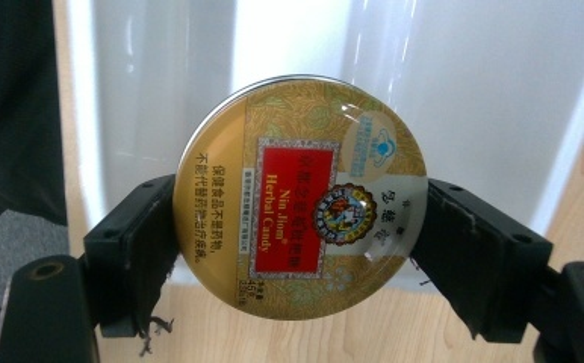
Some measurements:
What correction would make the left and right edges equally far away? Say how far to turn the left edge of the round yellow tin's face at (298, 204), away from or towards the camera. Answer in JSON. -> {"turn": "away", "degrees": 9}
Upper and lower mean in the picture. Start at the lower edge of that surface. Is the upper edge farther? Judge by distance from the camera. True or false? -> False.
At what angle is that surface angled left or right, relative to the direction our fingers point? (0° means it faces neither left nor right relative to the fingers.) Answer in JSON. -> {"direction": "right", "degrees": 2}
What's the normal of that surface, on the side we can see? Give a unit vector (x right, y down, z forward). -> [0.13, 0.29, -0.95]
